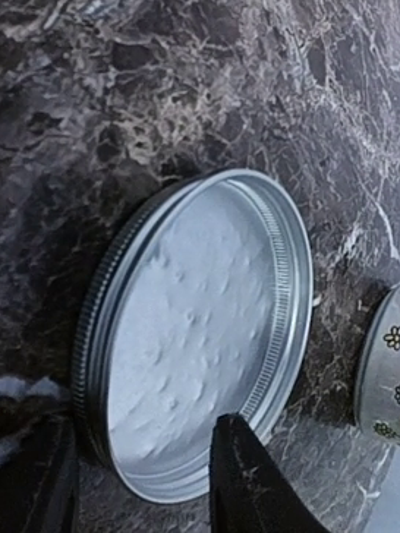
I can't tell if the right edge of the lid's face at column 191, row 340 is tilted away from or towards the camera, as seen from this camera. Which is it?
away
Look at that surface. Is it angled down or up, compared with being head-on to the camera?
down
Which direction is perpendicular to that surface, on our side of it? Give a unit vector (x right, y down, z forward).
x=0.76, y=0.17, z=-0.63
